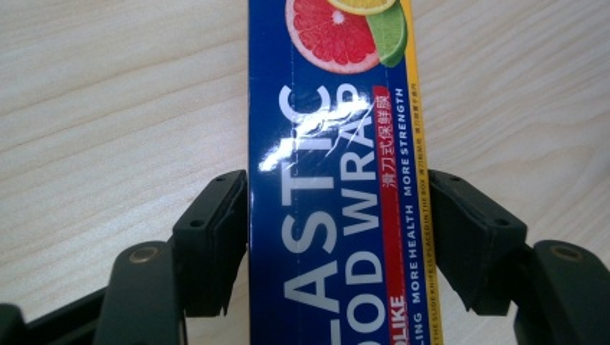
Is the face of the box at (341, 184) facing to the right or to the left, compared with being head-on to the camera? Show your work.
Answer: Normal (right, down, forward): (0.14, -0.12, -0.98)
Result: to the right
